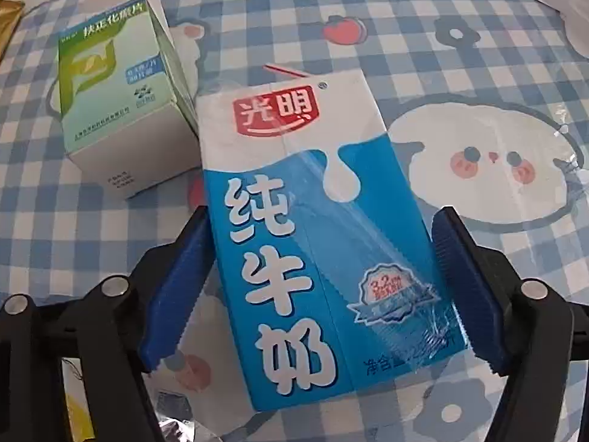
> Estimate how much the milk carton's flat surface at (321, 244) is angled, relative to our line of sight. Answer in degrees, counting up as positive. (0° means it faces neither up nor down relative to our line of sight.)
17
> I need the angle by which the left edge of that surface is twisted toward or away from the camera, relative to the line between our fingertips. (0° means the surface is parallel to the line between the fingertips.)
4° toward the camera.
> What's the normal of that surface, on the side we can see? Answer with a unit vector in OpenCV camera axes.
x=0.00, y=-0.35, z=-0.94
